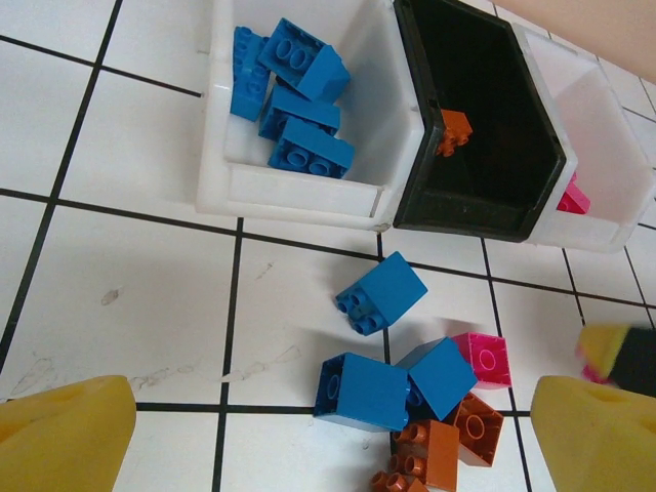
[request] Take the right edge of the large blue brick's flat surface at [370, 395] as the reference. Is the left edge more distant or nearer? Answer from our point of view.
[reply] nearer
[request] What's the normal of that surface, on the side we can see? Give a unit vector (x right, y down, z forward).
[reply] (0.40, -0.38, -0.83)
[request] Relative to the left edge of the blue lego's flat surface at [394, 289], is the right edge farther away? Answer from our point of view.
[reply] yes
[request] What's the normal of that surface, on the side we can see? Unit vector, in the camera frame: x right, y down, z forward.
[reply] (0.39, -0.39, -0.83)
